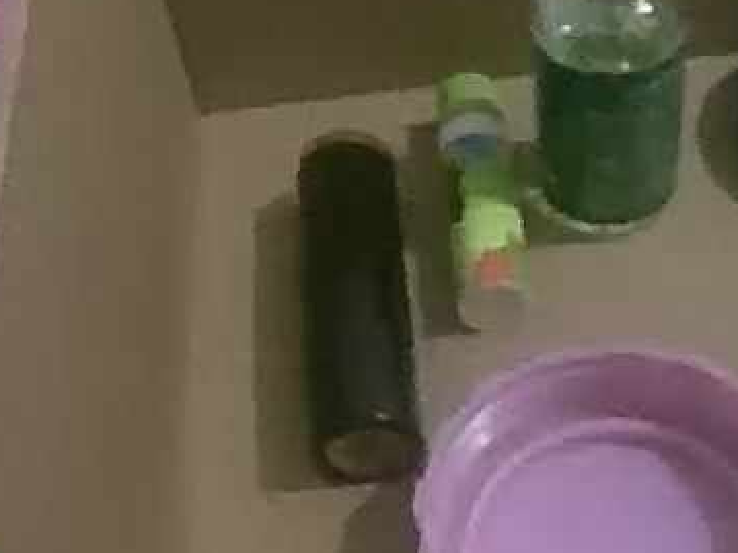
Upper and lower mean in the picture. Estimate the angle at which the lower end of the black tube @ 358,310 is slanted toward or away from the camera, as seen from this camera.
40° toward the camera
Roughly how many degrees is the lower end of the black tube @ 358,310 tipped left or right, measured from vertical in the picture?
2° right
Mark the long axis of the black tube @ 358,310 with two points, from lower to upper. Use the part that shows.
366,485 and 351,134
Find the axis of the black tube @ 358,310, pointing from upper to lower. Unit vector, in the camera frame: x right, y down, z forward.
x=0.04, y=0.76, z=-0.65
